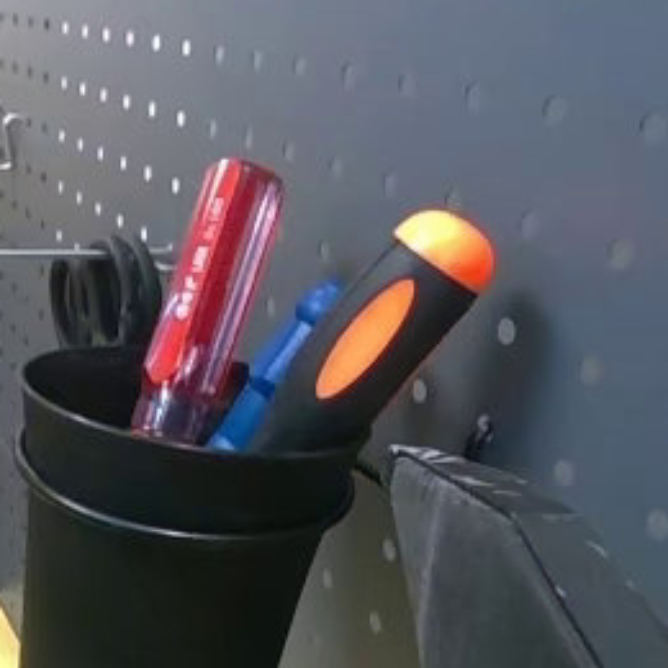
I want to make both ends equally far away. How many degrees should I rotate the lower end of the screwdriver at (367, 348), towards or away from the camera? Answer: Turn it 13 degrees towards the camera
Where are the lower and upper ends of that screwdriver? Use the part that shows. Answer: (266, 459) and (477, 229)
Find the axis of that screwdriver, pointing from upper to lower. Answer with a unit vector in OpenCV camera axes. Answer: [-0.63, 0.74, 0.23]
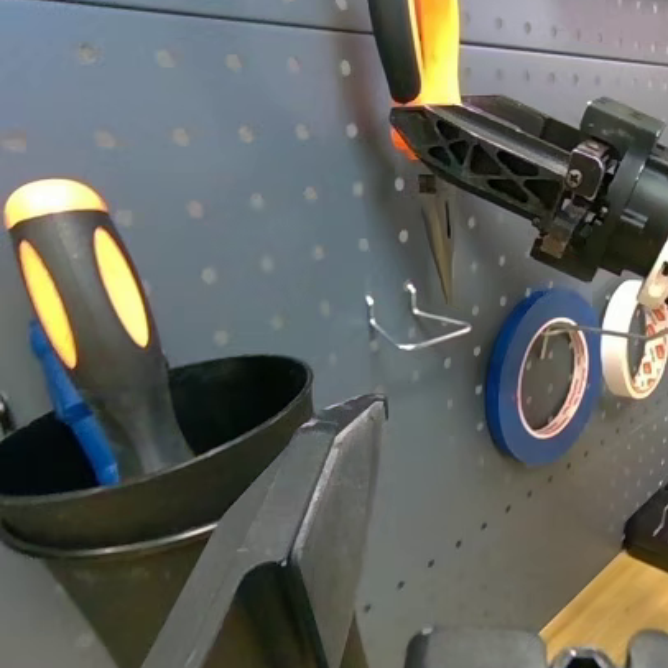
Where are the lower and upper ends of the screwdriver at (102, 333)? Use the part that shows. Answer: (158, 470) and (39, 180)
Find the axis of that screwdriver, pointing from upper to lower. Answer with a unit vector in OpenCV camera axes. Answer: [0.29, 0.95, 0.09]
